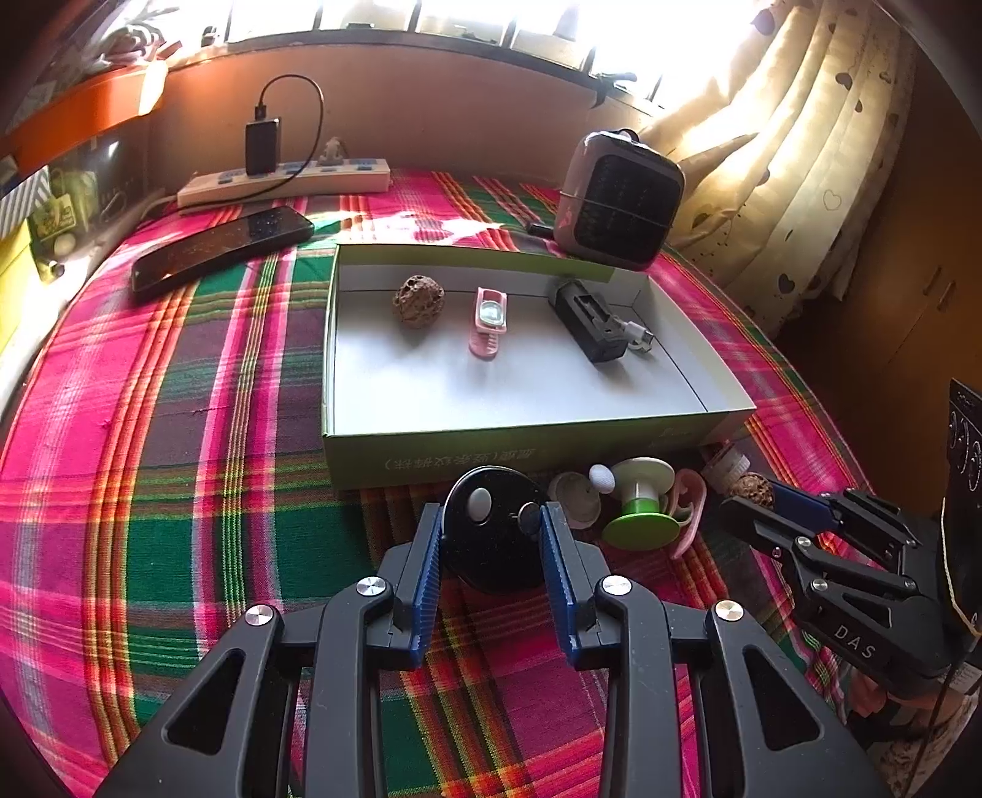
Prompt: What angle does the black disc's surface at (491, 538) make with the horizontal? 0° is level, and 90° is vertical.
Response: 25°

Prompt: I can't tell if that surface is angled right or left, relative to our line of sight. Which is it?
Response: right

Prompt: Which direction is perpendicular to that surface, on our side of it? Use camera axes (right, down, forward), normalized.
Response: [0.39, -0.29, -0.88]

